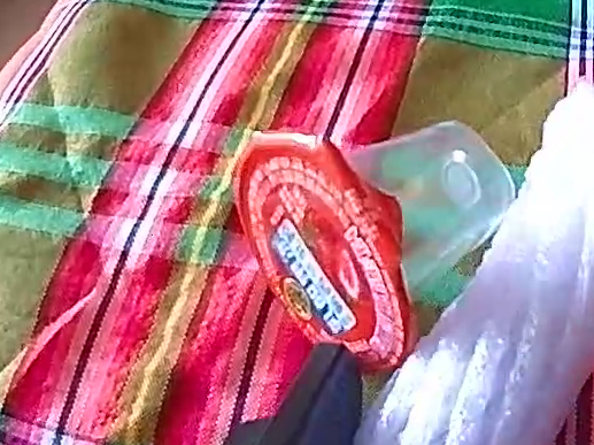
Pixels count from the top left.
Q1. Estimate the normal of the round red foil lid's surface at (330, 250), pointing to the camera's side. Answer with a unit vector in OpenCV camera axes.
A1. (-0.62, 0.39, -0.68)

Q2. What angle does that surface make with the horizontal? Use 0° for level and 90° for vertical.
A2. 65°

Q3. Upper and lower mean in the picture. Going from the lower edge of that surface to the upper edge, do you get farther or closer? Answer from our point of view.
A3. closer

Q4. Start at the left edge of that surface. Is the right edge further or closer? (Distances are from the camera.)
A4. closer

